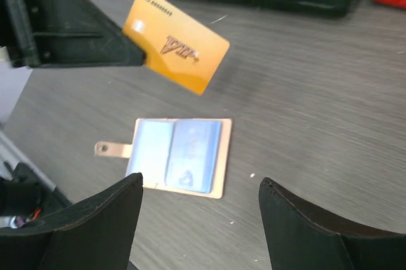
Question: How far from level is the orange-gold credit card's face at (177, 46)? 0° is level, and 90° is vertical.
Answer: 44 degrees.

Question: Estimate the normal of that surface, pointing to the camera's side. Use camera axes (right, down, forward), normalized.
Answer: (0.01, 0.34, -0.94)

